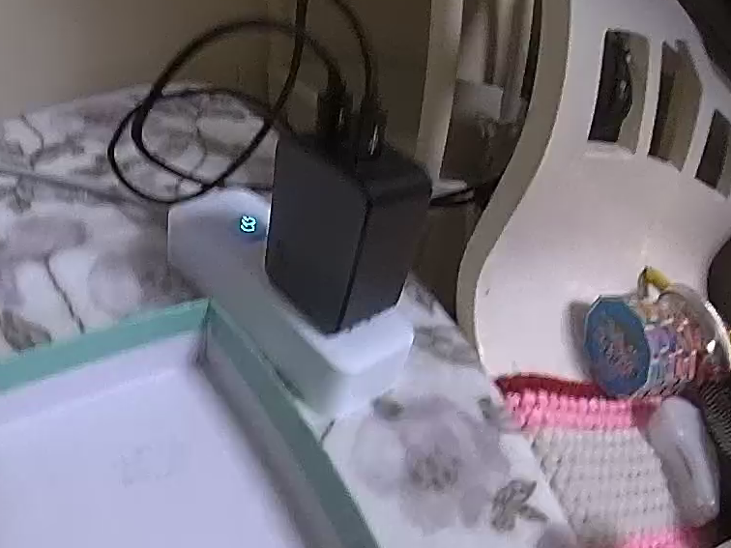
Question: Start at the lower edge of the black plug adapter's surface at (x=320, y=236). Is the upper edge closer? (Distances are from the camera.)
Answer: Yes

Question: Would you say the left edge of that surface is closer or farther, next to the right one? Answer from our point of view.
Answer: Farther

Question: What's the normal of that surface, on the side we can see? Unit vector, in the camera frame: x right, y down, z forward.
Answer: (-0.64, 0.31, -0.70)

